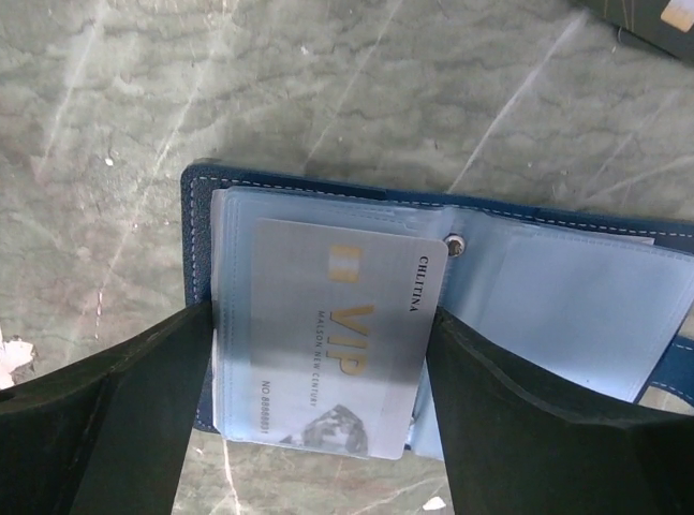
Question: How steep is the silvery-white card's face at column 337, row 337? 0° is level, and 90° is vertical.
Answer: 6 degrees.

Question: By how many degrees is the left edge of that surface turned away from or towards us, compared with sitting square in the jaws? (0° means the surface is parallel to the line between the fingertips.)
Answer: 5 degrees away from us.

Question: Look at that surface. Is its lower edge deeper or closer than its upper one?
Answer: Deeper.

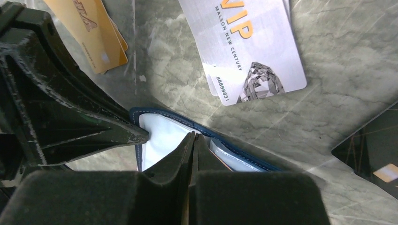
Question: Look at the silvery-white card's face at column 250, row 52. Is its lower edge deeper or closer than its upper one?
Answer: Deeper.

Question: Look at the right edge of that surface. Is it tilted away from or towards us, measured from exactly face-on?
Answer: Towards us.

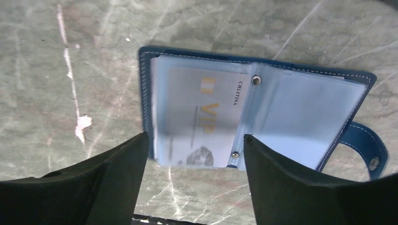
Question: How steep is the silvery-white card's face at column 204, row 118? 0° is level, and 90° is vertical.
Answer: 1 degree.

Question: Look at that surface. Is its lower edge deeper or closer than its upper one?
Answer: Deeper.

